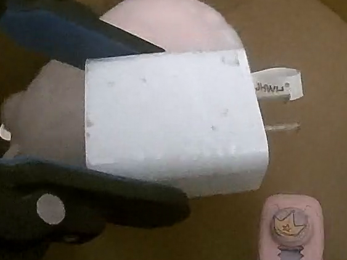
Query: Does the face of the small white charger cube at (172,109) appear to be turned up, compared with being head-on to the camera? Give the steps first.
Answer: Normal (right, down, forward): (0.00, -0.49, -0.87)
Result: yes
